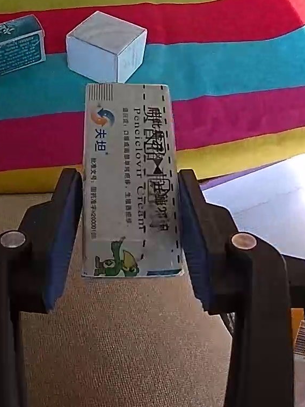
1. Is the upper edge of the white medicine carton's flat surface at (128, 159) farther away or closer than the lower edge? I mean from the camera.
Farther away.
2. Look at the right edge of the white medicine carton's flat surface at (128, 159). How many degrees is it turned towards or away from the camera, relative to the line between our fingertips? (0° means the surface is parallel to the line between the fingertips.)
3 deg away.
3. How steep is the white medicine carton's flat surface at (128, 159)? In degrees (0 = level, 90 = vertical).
12 deg.
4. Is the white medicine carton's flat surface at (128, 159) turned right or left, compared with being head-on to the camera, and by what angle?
4 deg right.
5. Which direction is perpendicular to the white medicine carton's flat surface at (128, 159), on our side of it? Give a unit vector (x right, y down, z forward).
[0.13, -0.21, -0.97]
